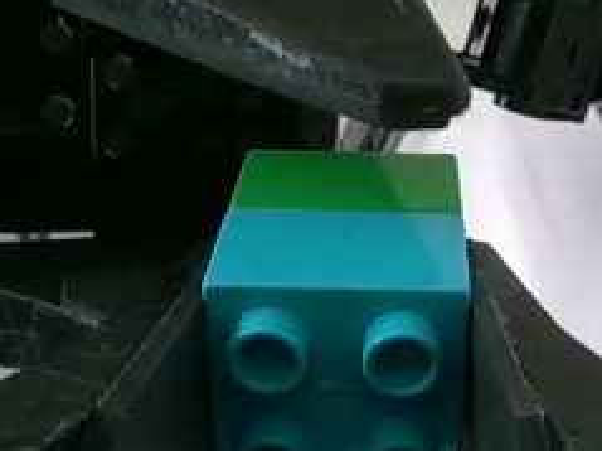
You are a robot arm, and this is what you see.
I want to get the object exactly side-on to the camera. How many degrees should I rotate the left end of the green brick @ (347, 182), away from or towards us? Turn it towards us by 4°
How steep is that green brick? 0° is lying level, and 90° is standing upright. 66°
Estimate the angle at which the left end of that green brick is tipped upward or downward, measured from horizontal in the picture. Up by 2°
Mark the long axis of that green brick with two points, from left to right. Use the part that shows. (233, 179) and (460, 185)
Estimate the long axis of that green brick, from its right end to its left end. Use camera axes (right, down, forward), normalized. (-0.99, -0.03, 0.11)
